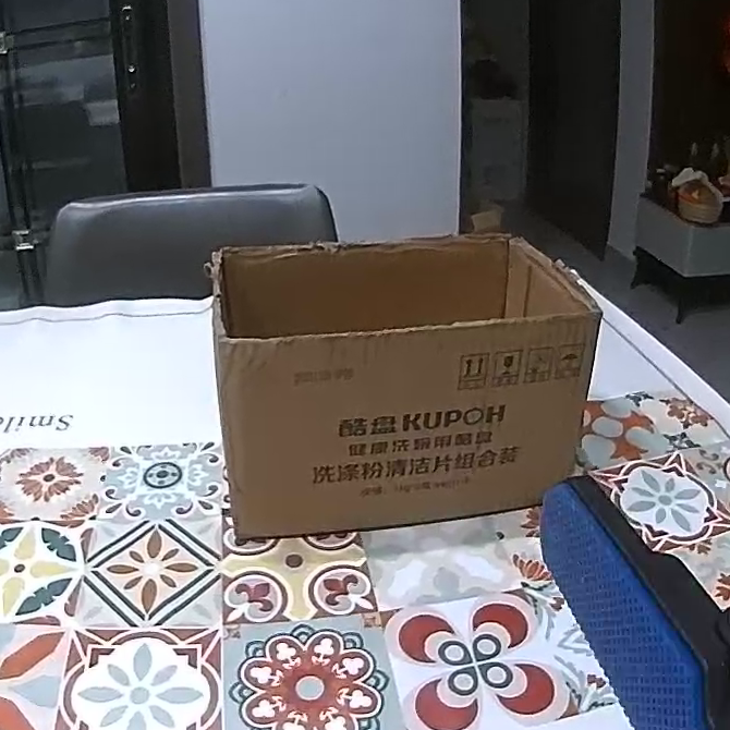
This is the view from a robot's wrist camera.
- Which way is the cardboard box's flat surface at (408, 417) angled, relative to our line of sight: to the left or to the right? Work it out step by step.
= Normal (right, down, forward): x=0.18, y=0.51, z=-0.84
Result: to the right
